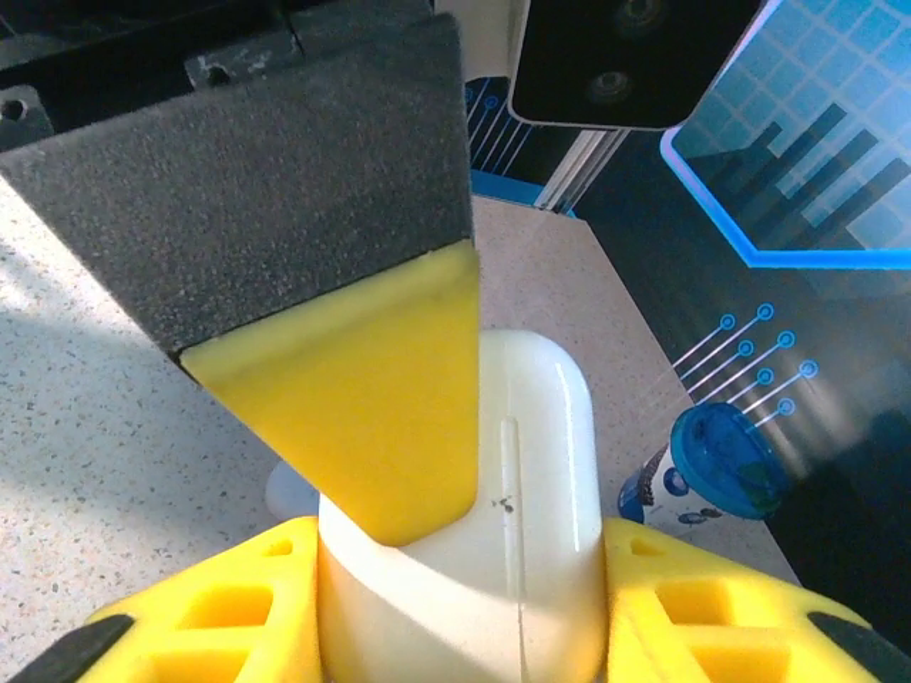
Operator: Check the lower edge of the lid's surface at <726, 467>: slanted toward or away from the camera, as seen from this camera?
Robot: toward
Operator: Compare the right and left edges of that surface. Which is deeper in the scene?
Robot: right
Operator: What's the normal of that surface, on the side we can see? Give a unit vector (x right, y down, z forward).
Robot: x=0.34, y=-0.56, z=-0.75
